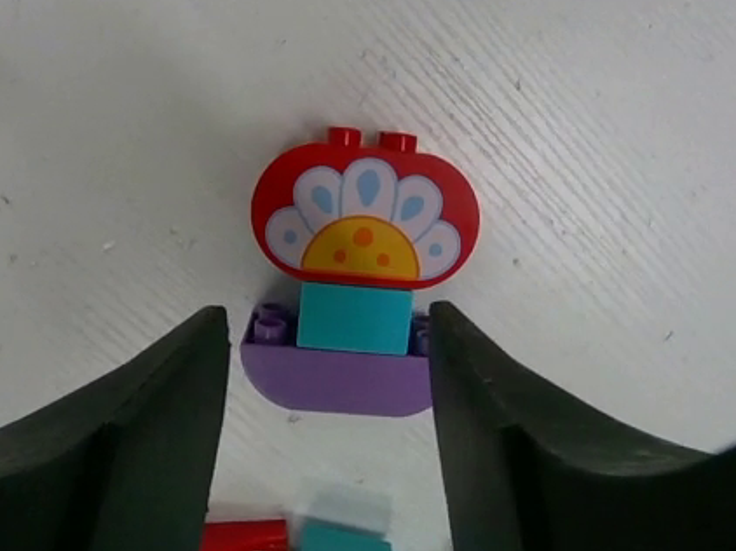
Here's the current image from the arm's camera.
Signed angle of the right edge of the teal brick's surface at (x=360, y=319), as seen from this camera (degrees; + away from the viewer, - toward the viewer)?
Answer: 0
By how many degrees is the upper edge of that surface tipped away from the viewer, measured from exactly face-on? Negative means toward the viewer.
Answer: -19
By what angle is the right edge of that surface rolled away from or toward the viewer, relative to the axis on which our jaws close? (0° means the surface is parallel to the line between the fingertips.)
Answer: 0 deg
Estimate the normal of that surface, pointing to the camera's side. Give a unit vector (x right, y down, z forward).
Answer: x=0.01, y=0.26, z=-0.96
